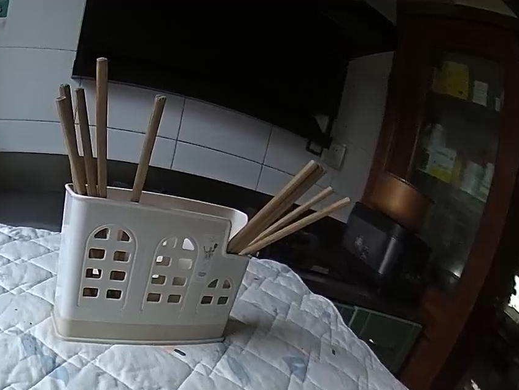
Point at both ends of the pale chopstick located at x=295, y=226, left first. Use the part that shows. x=240, y=254 and x=350, y=200
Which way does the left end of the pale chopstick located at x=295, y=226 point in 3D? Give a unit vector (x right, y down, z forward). [-0.85, 0.51, 0.15]
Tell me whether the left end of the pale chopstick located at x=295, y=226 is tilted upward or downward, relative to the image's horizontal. Down.
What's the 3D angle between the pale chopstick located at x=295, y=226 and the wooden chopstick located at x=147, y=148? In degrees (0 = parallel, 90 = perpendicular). 33 degrees.
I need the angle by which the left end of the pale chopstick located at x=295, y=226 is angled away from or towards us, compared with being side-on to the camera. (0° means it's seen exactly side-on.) 6 degrees away.
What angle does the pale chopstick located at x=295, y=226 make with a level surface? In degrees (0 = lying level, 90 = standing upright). 49 degrees.
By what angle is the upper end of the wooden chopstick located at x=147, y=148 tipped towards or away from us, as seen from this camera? 22 degrees towards.
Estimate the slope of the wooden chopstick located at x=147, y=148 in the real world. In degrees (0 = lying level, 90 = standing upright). 70 degrees.
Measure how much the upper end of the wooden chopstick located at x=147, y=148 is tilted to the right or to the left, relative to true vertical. 4 degrees right.
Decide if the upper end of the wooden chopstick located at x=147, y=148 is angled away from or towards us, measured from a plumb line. Towards.
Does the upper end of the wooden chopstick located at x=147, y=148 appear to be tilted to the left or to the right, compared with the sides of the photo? Right.
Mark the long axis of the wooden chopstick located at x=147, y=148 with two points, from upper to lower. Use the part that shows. x=161, y=95 and x=134, y=202
